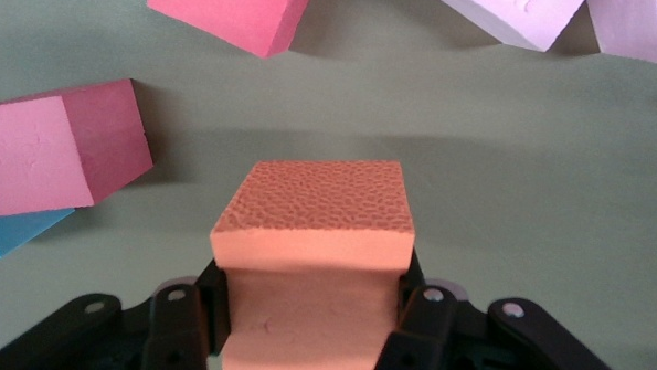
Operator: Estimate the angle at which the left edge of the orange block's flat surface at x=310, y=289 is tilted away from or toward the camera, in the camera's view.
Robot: 6° away.
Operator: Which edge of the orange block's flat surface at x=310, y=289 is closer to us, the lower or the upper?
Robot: Upper.
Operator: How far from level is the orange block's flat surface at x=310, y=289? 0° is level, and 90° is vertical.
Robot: 4°.
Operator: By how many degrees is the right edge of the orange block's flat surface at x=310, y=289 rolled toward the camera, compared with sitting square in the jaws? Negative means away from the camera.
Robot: 1
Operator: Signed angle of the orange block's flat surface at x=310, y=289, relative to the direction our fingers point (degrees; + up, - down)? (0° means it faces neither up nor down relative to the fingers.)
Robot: -10
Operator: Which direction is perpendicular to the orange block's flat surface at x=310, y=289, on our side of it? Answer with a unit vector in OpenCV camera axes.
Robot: [-0.05, 0.42, -0.90]
